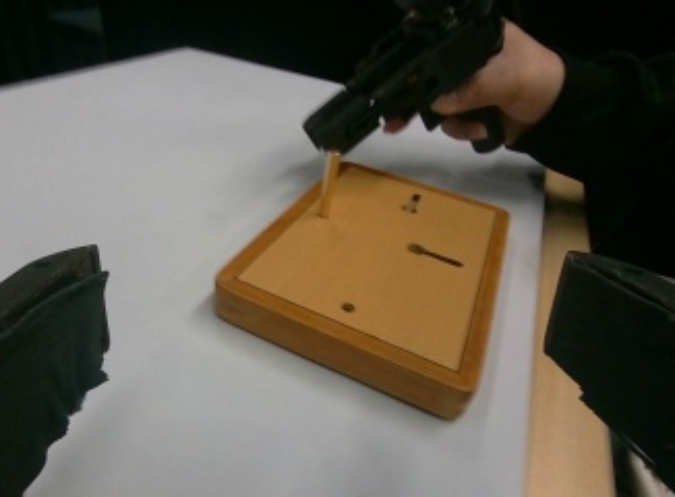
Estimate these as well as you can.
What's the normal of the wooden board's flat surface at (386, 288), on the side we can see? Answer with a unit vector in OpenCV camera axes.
x=0.17, y=-0.82, z=-0.55
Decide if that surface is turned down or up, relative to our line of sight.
Up.
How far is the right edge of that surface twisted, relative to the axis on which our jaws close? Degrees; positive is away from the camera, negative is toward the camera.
6
